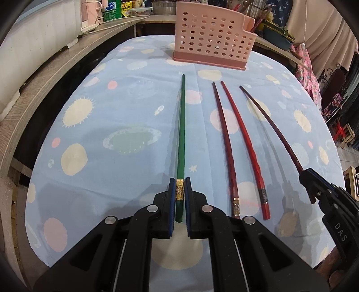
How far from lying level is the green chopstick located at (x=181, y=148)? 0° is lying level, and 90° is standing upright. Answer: 5°
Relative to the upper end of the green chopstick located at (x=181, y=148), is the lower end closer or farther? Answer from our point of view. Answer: closer
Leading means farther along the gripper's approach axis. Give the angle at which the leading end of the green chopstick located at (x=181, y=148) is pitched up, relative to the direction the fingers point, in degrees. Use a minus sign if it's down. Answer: 40
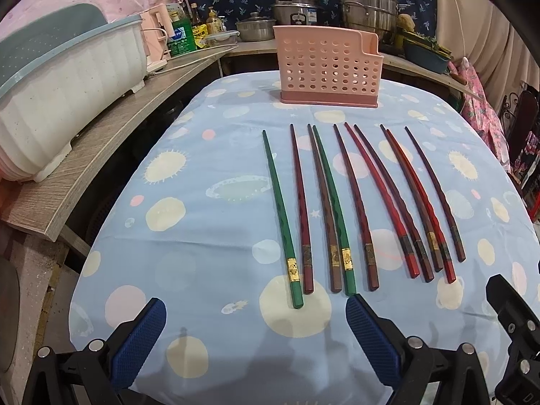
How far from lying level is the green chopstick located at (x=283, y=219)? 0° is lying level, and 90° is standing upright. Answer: 1°
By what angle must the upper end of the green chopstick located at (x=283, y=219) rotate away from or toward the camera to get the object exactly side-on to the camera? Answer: turn it 46° toward the camera
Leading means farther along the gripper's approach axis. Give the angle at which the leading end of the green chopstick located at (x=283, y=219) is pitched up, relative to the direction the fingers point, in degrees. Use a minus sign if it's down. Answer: 39
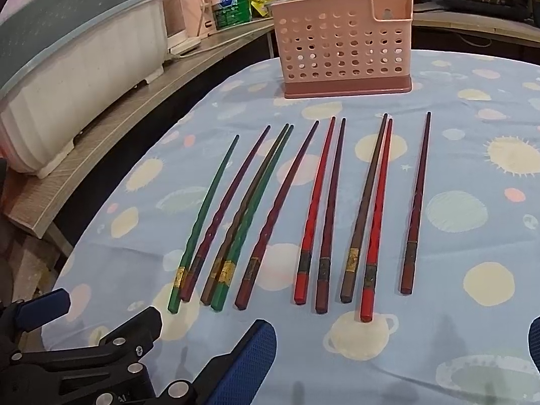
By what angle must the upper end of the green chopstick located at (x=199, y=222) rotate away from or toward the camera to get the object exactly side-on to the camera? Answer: turn it 43° toward the camera
